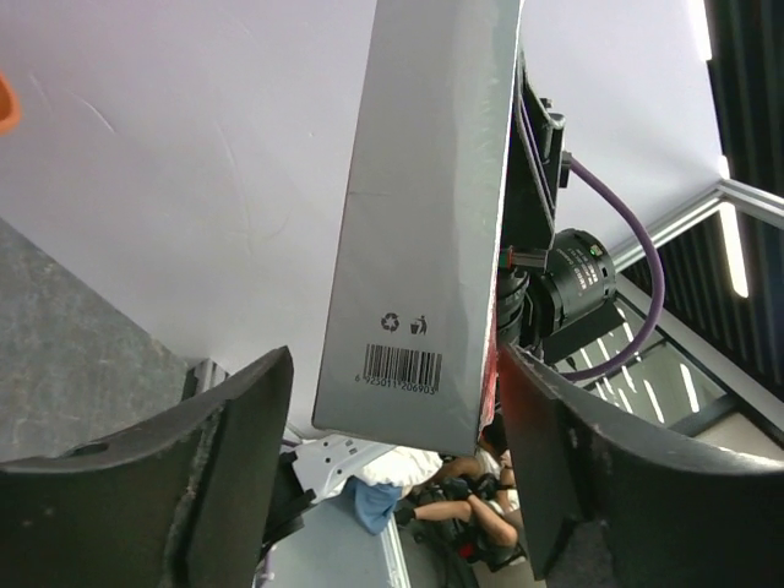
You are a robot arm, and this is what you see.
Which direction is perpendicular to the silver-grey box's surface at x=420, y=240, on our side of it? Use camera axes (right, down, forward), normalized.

x=-0.12, y=-0.13, z=-0.98

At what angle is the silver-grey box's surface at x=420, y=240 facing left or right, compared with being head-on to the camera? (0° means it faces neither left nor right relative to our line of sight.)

3° left

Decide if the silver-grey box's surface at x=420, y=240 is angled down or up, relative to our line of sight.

up

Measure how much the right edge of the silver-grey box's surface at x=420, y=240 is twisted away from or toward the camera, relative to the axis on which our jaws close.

6° toward

